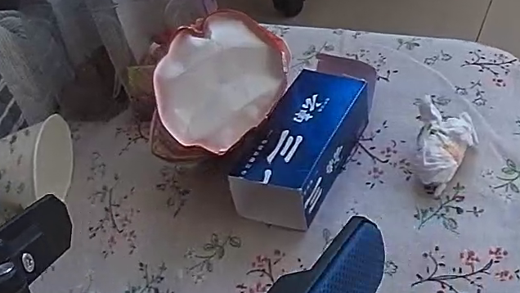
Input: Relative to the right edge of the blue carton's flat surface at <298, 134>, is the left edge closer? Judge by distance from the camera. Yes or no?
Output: No.
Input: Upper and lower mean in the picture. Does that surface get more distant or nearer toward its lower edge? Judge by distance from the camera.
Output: Nearer.
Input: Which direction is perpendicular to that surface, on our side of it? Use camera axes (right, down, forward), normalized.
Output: [-0.29, -0.68, -0.67]
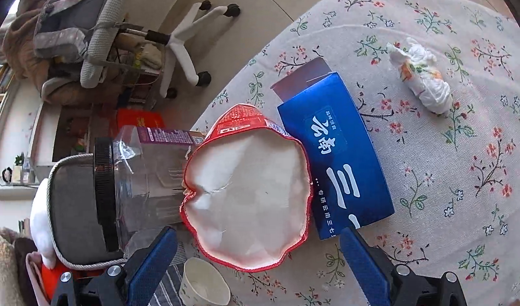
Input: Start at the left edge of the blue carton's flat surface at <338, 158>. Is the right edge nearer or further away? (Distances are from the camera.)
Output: Nearer.
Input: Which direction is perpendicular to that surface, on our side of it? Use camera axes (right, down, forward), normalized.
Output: [-0.64, -0.08, -0.76]
